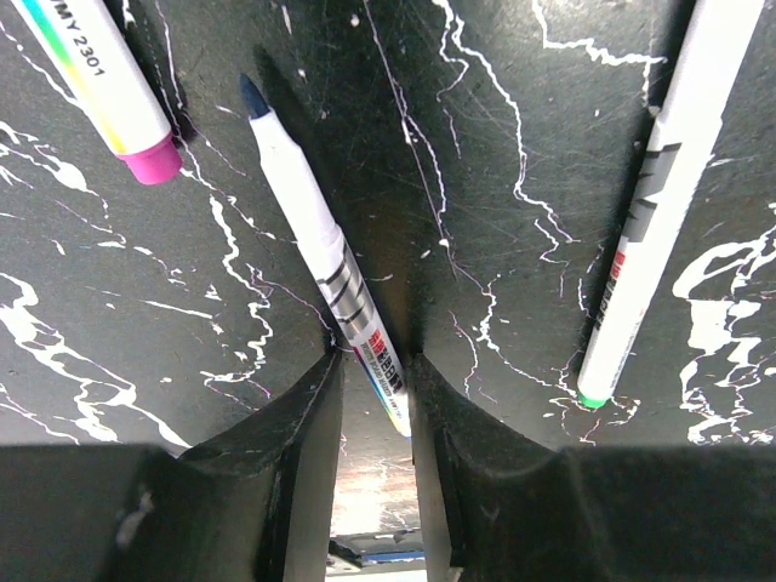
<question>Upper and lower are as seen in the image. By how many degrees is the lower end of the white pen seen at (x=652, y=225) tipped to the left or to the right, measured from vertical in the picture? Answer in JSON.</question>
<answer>{"direction": "left", "degrees": 19}</answer>
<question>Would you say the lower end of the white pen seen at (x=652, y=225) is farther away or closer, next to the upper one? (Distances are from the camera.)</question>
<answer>Farther away</answer>
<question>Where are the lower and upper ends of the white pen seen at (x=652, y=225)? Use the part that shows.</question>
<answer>(x=591, y=407) and (x=729, y=0)</answer>
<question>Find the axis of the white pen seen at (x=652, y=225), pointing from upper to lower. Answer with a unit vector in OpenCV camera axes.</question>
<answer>x=0.15, y=0.66, z=0.73</answer>
